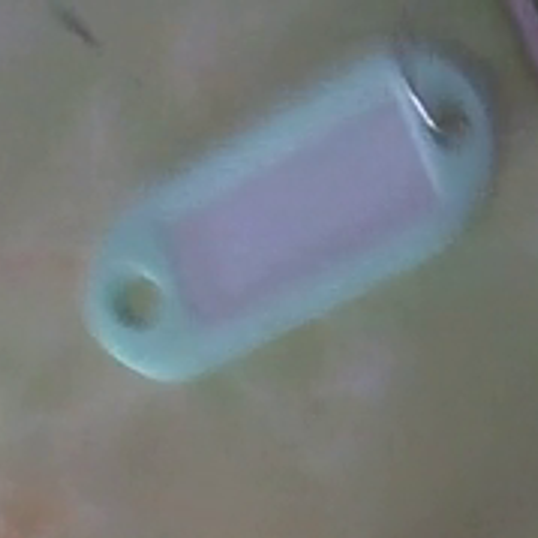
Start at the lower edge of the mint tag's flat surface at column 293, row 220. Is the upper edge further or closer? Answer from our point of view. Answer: further
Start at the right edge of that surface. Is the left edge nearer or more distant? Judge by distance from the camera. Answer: more distant
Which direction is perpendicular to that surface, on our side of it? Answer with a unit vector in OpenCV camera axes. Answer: (-0.30, -0.19, -0.94)
